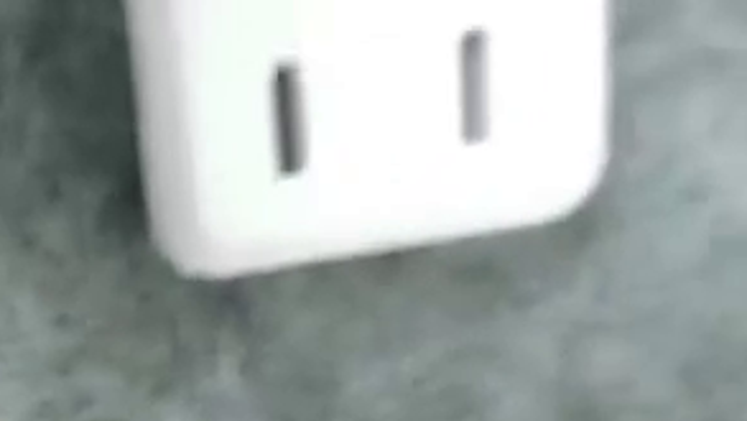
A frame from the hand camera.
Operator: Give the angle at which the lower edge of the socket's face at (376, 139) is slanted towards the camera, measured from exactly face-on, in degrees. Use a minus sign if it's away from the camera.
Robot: -5
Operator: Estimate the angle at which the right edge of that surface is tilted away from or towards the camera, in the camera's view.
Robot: 10° away from the camera
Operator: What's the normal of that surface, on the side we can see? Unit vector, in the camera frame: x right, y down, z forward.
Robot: (0.17, 0.14, -0.97)
